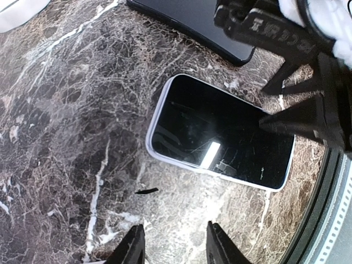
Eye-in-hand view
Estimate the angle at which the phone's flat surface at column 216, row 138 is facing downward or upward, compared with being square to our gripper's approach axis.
up by 27°
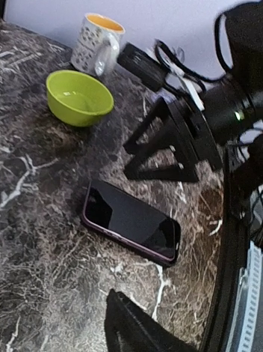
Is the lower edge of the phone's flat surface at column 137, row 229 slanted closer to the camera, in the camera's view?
yes
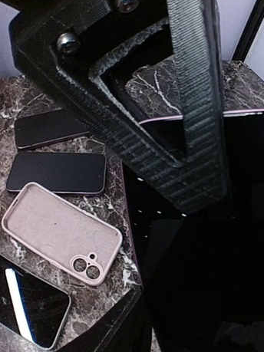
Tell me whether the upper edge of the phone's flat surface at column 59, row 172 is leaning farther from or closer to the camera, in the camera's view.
farther
